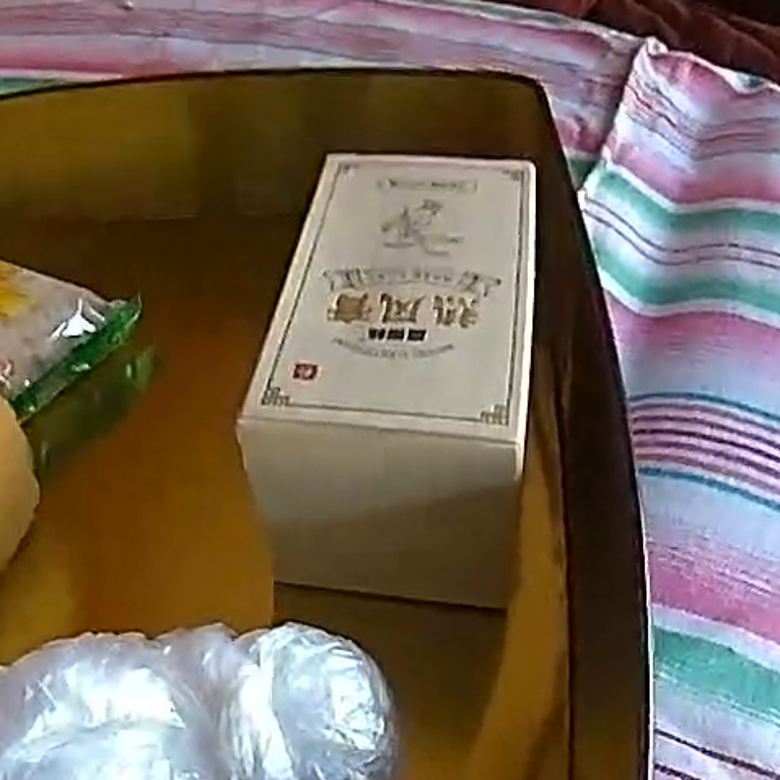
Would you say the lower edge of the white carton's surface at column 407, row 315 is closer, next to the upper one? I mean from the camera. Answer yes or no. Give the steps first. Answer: Normal (right, down, forward): x=-0.06, y=-0.73, z=-0.68
Result: yes
